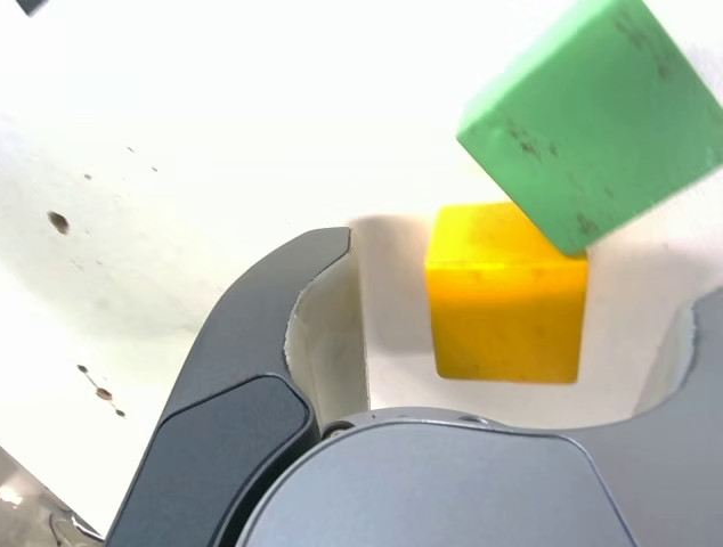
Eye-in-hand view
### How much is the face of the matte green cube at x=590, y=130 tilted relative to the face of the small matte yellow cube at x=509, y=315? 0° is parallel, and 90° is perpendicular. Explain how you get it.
Normal (right, down, forward): (-0.24, 0.52, -0.82)
Other normal: (-0.25, 0.50, -0.83)
Result: 1 degree

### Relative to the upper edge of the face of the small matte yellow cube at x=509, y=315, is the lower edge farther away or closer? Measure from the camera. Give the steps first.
Normal (right, down, forward): (-0.25, 0.50, -0.83)
Result: farther away

